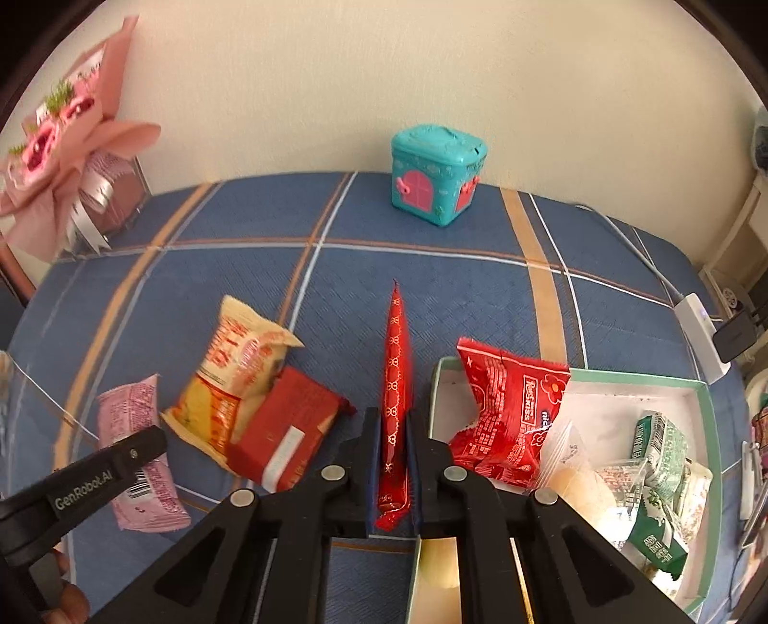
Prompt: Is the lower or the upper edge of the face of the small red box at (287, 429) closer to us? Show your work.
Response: Normal (right, down, forward): x=0.21, y=-0.53, z=-0.82
Result: Lower.

